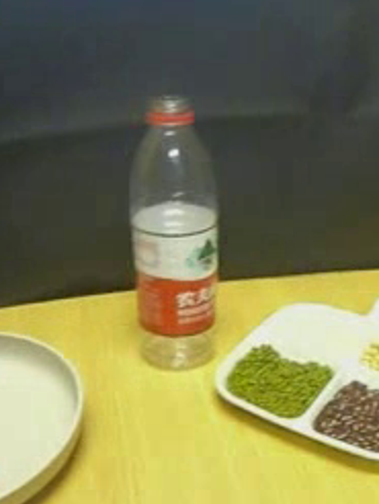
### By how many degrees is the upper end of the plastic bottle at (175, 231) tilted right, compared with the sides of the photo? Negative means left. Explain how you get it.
Ends: upper (168, 97); lower (178, 367)
Result: -2

